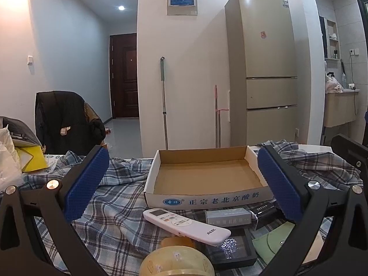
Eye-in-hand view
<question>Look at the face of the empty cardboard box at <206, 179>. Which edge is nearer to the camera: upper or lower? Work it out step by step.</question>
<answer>Normal (right, down, forward): x=-0.02, y=-0.92, z=-0.38
Result: the lower edge</answer>
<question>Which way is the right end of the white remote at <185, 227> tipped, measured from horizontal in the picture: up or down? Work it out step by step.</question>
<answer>Ends: right <228, 239>; left <143, 210>
Result: down</answer>
